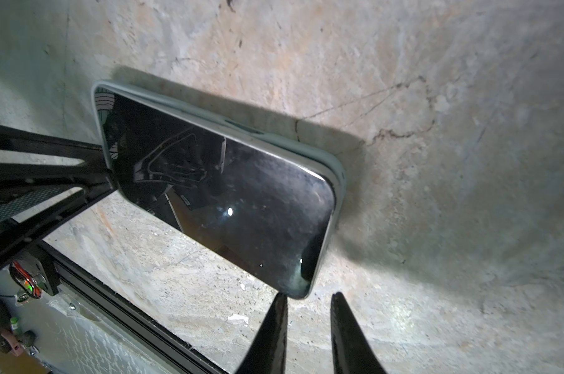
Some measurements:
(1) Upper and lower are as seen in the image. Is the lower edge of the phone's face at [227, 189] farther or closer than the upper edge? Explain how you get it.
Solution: Normal (right, down, forward): x=-0.46, y=0.36, z=-0.81
Result: farther
